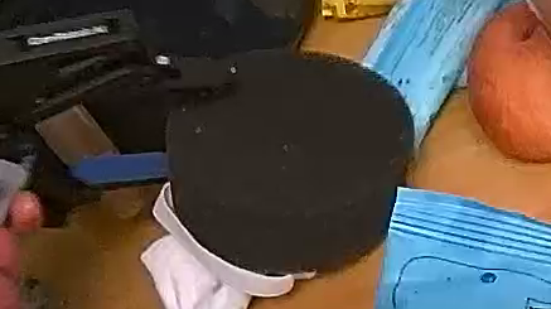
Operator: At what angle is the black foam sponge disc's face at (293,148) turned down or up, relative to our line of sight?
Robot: Up by 44°.
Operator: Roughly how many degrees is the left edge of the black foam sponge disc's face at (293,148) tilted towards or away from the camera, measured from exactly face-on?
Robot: Towards the camera by 1°.
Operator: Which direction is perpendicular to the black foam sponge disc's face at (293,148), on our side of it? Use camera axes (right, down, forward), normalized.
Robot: x=0.00, y=-0.68, z=-0.73
